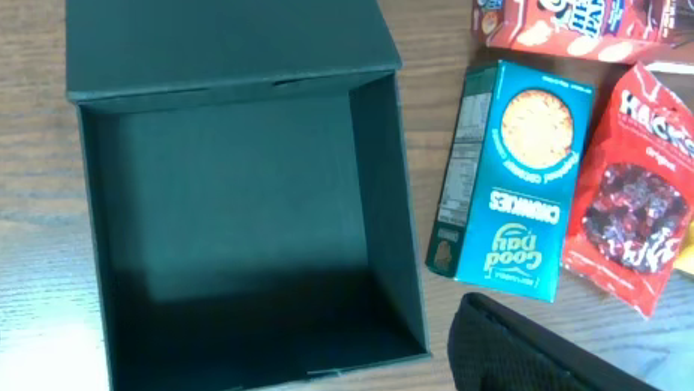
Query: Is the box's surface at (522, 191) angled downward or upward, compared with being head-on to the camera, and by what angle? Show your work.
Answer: Normal (right, down, forward): (0.33, 0.08, -0.94)
Result: Down by 4 degrees.
